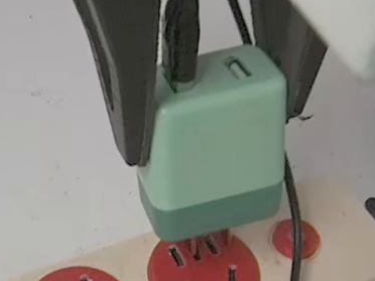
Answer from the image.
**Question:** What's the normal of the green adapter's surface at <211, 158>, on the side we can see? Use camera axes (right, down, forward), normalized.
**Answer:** (0.32, 0.50, -0.81)

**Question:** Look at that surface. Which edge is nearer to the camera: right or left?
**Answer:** left

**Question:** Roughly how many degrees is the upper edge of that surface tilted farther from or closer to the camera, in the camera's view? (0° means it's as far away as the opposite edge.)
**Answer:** closer by 34°

